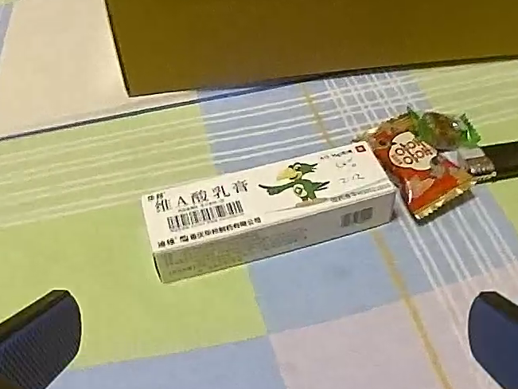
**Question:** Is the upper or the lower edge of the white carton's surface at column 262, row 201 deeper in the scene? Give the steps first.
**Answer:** Normal (right, down, forward): [-0.03, -0.63, -0.78]
Result: upper

